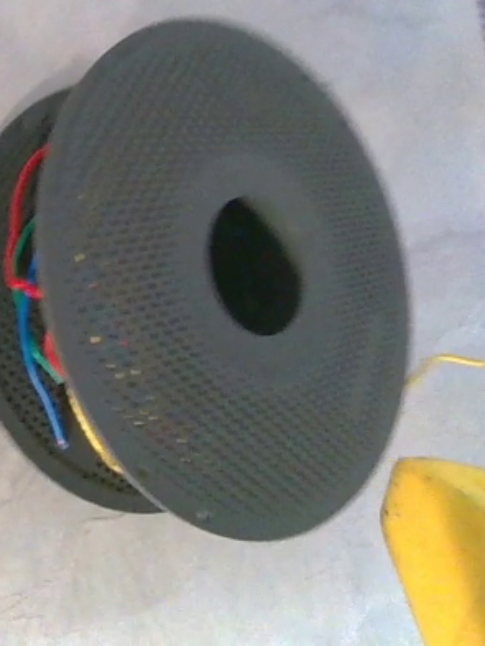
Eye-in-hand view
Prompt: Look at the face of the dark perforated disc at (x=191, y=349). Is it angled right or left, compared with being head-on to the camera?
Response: Right.

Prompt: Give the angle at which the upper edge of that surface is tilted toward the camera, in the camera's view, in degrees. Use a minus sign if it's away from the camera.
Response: -5

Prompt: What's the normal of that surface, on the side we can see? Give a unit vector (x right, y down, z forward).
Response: x=0.75, y=-0.10, z=-0.66

